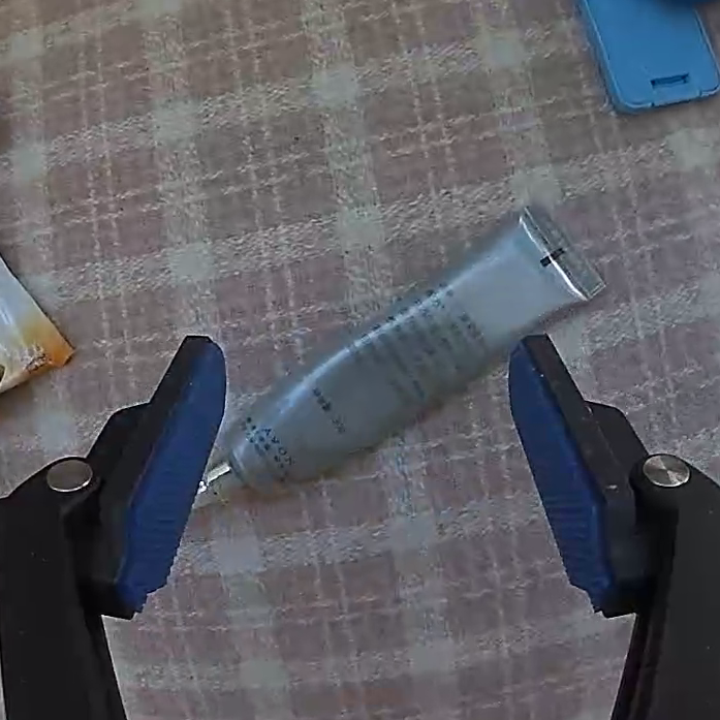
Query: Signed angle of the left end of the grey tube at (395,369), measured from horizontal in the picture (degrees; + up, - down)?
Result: -35
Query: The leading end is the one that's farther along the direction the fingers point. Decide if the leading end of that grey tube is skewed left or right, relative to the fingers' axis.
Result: right
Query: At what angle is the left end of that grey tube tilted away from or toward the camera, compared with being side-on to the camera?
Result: away by 1 degree
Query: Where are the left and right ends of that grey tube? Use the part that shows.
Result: (212,488) and (571,238)
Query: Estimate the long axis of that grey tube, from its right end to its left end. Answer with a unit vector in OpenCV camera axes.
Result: x=-0.82, y=0.57, z=0.05
